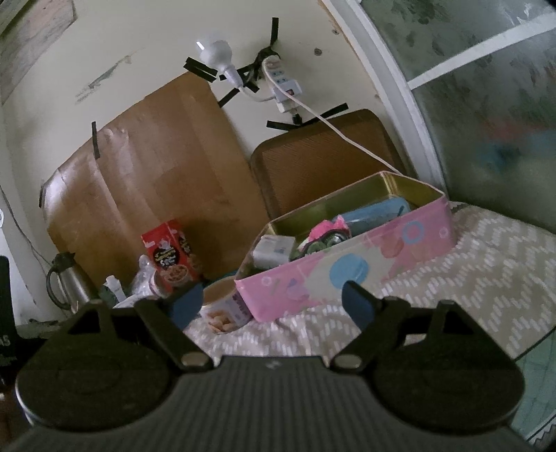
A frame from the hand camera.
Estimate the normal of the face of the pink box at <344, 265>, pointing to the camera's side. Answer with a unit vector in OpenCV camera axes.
[-0.13, 0.27, -0.95]

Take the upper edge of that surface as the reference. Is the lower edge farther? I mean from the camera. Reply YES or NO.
YES

